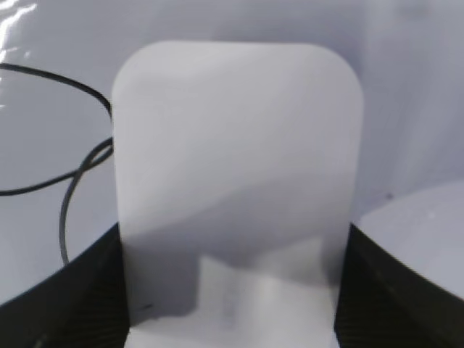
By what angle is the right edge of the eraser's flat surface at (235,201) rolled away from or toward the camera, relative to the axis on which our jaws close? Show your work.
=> Normal (right, down, forward): x=-0.04, y=0.31, z=-0.95
Line between the fingertips: x=1.00, y=-0.01, z=0.02
Result: Toward by 4°
